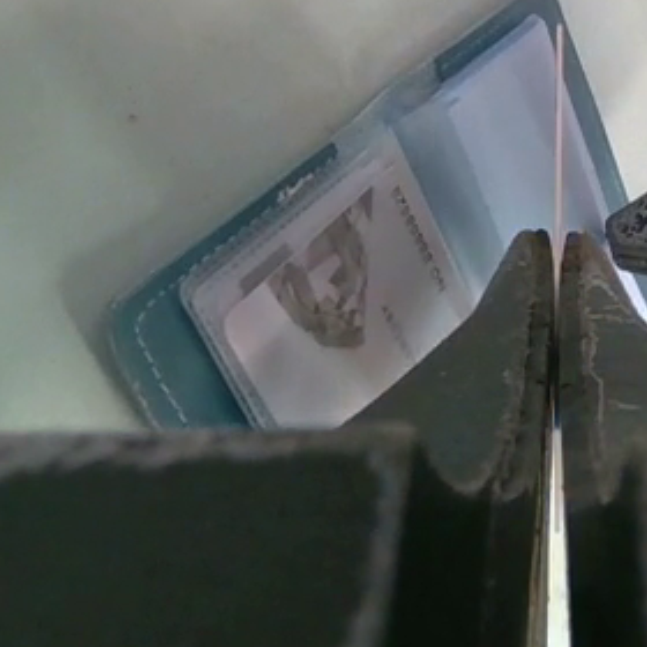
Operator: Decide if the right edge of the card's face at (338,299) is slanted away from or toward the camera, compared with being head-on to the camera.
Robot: Away.
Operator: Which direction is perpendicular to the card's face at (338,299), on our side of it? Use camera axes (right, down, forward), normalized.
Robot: [0.68, -0.02, -0.73]
